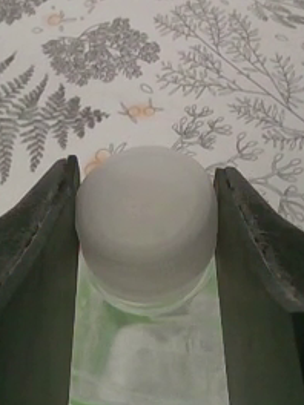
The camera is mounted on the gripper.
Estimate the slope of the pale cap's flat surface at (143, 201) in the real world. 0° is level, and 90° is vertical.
10 deg
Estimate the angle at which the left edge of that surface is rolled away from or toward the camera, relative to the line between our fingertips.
away from the camera by 5 deg
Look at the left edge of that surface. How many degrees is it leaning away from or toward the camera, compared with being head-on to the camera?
away from the camera by 8 deg
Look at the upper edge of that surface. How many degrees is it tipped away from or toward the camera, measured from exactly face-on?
away from the camera by 37 deg
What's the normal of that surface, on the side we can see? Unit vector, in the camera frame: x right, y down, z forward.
x=-0.10, y=-0.60, z=-0.79
